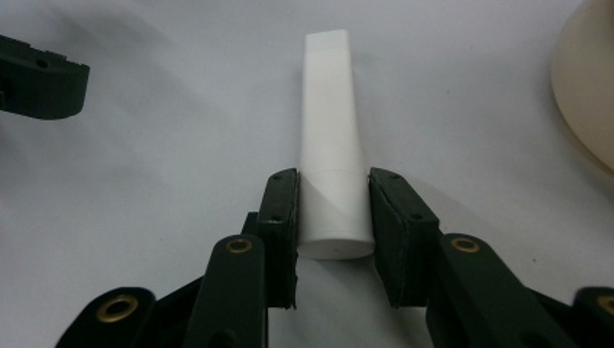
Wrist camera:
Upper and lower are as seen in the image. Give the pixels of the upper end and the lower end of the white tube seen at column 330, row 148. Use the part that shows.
column 324, row 32 and column 336, row 259
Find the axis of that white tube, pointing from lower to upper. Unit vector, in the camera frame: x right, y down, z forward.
x=-0.01, y=-0.87, z=0.50
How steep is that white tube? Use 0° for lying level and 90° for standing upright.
3 deg
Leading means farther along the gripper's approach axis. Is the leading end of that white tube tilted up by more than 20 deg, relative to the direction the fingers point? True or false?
true
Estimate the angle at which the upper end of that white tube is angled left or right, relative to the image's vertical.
left by 3 deg
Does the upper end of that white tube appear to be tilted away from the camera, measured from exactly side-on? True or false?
true
